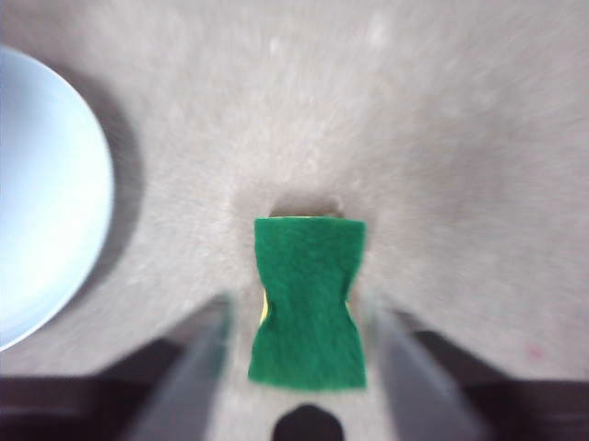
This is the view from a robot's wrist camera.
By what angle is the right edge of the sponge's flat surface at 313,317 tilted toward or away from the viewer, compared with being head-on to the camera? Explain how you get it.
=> Normal (right, down, forward): [0.04, -0.10, -0.99]
Result: Away by 5°.
